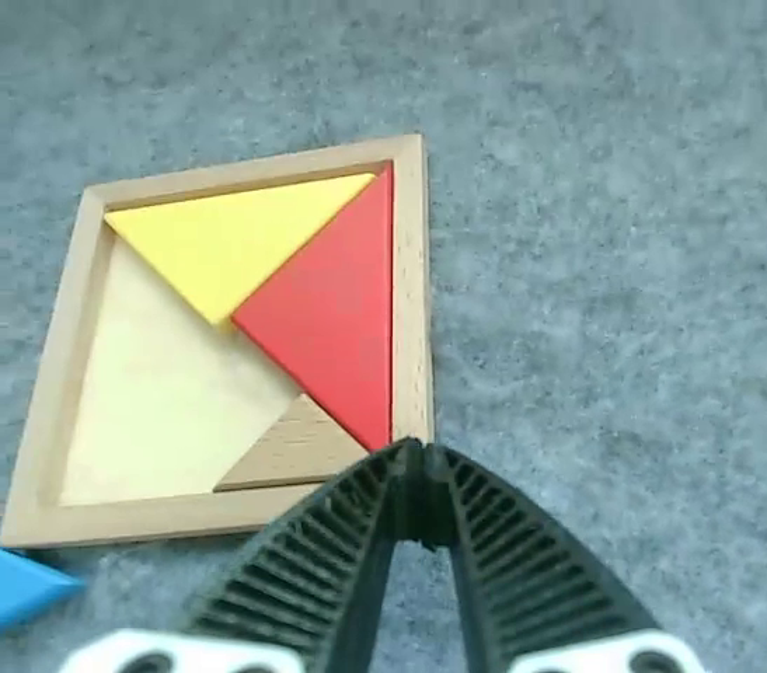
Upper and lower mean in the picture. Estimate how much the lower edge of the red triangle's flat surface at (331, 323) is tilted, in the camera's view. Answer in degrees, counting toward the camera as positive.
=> 27
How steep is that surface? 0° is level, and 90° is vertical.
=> 1 degree
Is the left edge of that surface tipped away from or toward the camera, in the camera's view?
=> Away
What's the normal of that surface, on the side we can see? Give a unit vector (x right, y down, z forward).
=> [-0.28, -0.40, -0.87]
